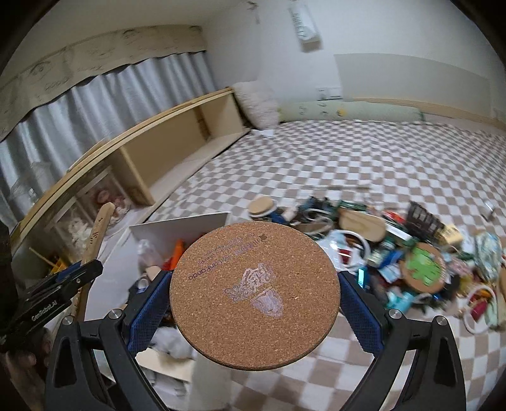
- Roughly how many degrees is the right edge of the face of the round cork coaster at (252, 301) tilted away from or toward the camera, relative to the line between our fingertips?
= 3 degrees toward the camera
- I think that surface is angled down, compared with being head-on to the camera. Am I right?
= no
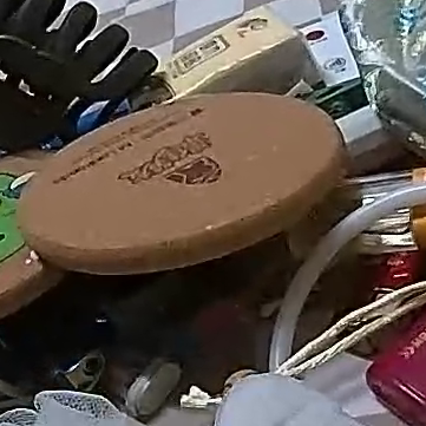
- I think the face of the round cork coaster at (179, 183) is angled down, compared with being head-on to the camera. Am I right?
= no
